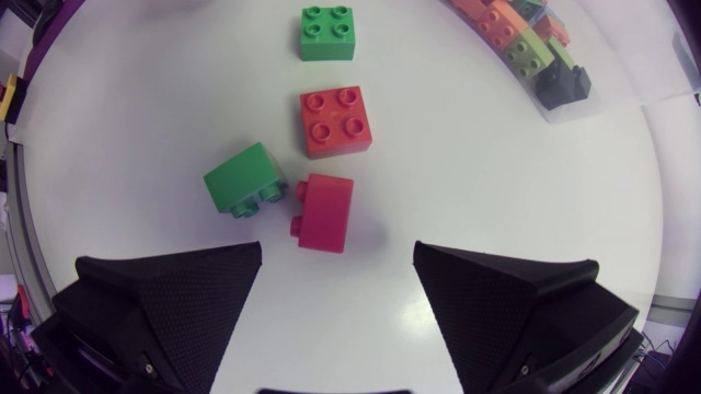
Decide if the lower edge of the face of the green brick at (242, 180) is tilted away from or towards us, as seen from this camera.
towards us

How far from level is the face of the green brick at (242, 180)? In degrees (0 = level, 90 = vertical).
1°

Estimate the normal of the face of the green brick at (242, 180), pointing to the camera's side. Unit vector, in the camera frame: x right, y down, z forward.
x=0.09, y=-0.08, z=-0.99

